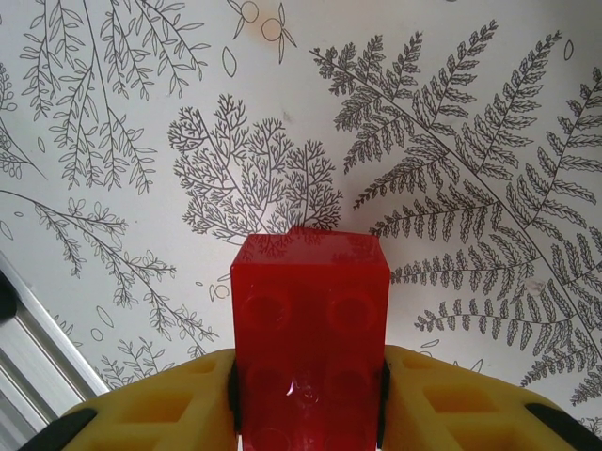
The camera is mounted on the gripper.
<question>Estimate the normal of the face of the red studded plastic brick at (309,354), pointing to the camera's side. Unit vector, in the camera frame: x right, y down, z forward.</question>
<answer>[-0.02, 0.17, -0.98]</answer>
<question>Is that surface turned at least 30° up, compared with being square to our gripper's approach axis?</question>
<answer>no</answer>
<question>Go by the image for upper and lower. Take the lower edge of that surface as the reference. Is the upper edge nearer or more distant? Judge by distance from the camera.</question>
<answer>nearer</answer>
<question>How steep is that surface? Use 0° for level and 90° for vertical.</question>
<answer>11°</answer>
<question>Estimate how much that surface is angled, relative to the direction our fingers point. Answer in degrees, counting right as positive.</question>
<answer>-1</answer>
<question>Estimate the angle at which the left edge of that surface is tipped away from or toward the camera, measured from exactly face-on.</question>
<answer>0°</answer>
